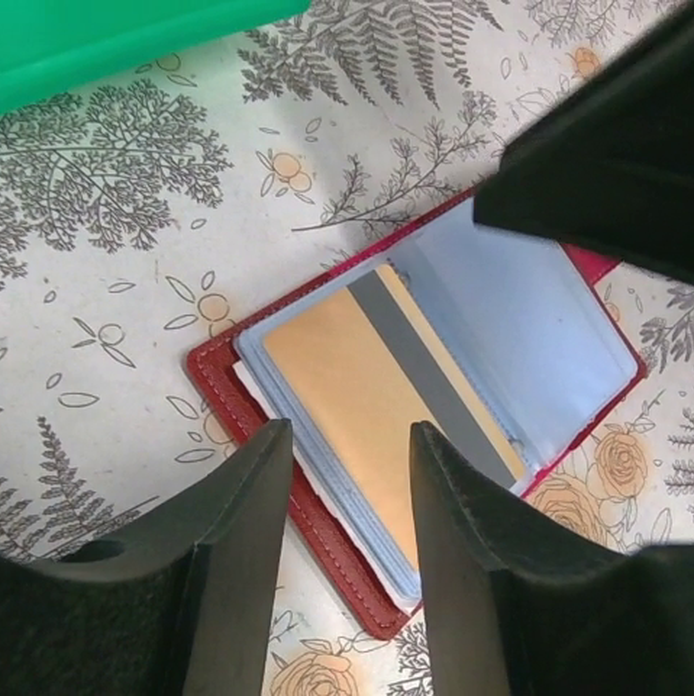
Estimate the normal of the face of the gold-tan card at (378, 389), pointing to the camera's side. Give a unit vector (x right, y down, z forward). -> (0.39, -0.27, -0.88)
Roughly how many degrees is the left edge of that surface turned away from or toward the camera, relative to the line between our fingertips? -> 24 degrees toward the camera.
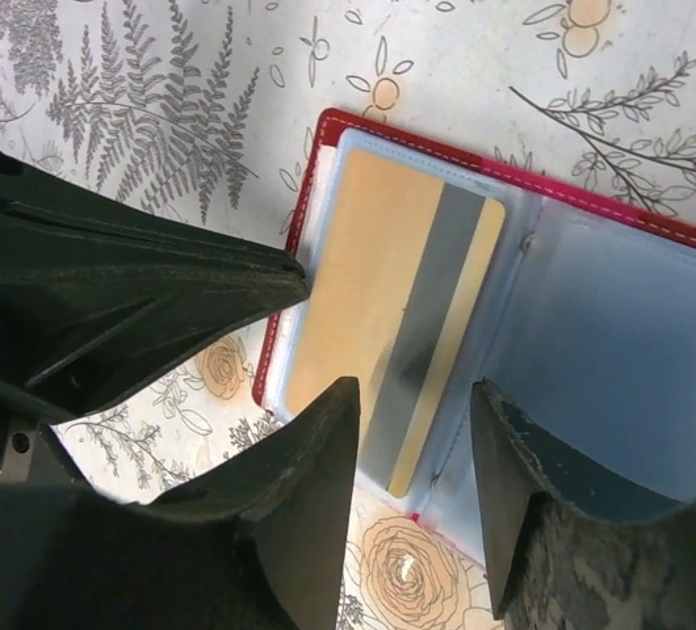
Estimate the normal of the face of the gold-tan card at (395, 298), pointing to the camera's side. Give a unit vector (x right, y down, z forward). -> (-0.66, 0.09, -0.75)
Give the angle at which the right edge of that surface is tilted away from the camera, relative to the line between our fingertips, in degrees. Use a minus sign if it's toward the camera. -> -34
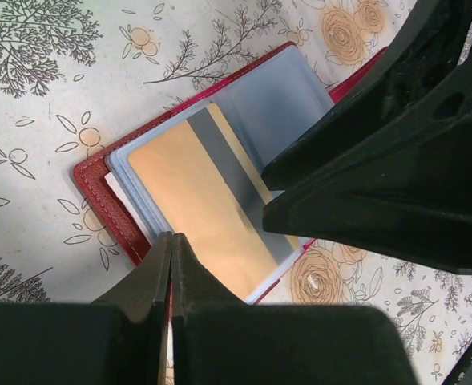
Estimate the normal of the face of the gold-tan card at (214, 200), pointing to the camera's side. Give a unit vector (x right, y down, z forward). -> (0.53, -0.15, -0.84)
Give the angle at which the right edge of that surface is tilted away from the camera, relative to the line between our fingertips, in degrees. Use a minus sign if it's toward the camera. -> 22
